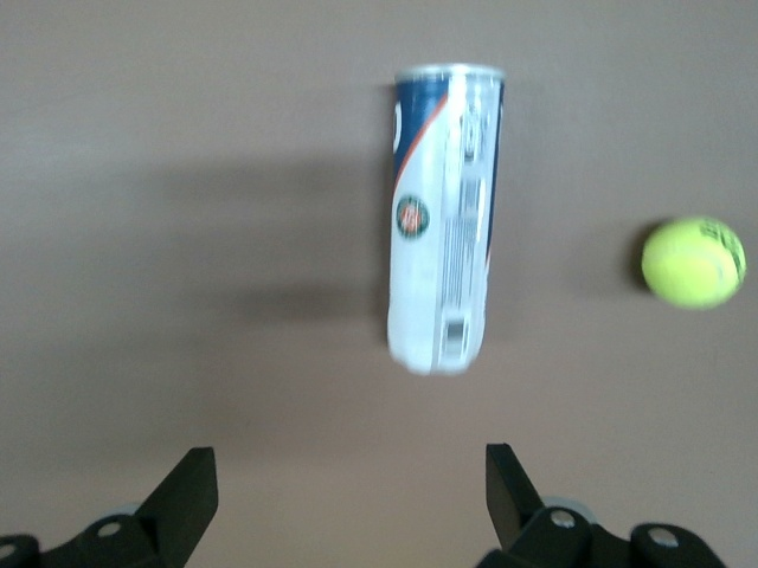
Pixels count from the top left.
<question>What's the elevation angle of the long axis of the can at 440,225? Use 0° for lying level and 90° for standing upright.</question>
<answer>1 deg.</answer>
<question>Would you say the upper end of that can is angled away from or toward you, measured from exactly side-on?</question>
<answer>Toward me.</answer>
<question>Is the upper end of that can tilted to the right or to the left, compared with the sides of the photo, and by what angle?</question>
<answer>To the right by 3 deg.</answer>
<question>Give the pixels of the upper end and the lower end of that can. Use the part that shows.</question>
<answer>449,64 and 432,374</answer>
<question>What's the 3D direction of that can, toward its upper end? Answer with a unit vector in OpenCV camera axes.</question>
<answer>x=0.01, y=-0.95, z=-0.30</answer>
